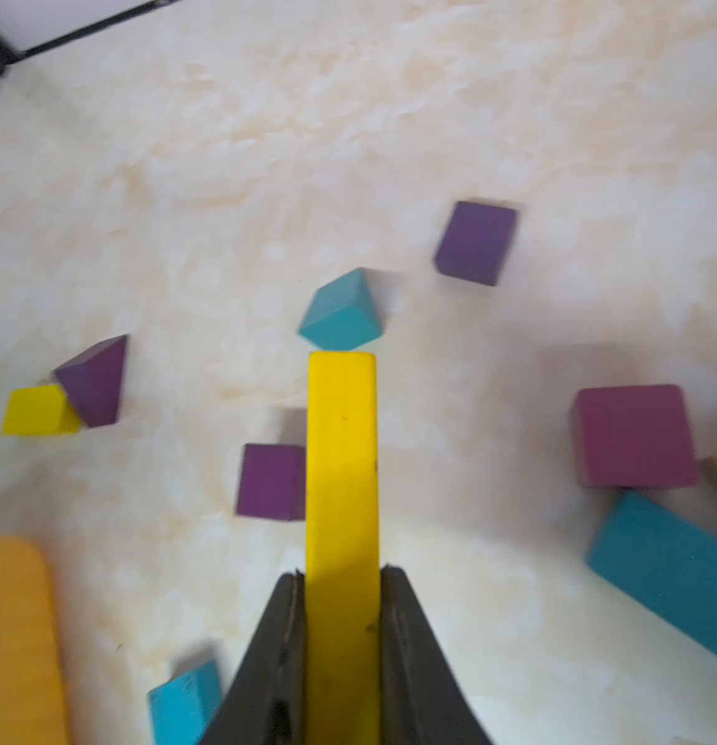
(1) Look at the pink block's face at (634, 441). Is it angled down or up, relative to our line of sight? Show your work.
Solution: Normal (right, down, forward): x=-0.36, y=-0.27, z=-0.89
Result: up
